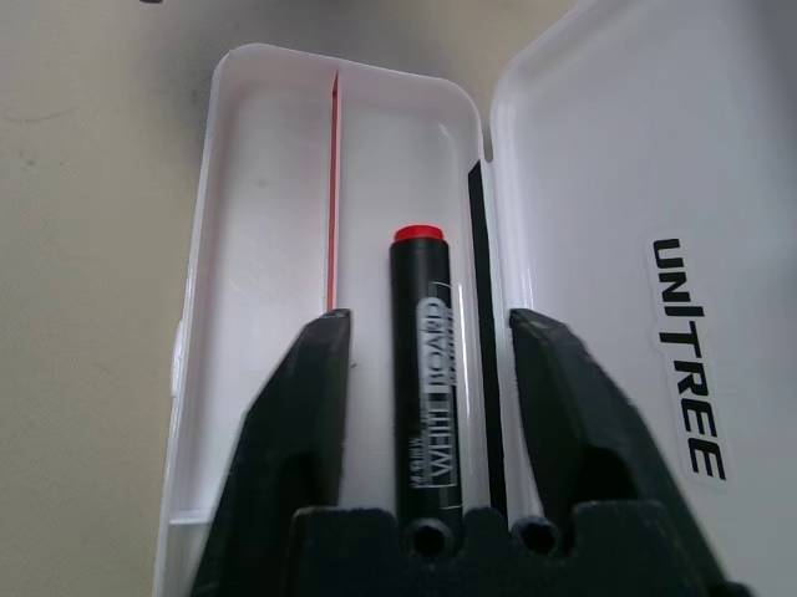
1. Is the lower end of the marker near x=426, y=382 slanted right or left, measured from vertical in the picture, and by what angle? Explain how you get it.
Ends: lower x=431, y=555; upper x=421, y=225
Result: 2° right
